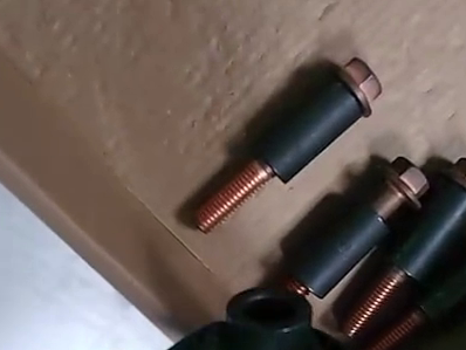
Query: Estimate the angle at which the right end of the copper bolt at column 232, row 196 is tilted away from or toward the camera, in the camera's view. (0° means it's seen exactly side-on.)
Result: 9 deg toward the camera.
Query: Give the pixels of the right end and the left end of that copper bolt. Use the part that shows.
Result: column 267, row 165 and column 198, row 227
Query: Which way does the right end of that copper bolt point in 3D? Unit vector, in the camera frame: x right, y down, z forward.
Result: x=0.74, y=-0.66, z=-0.13
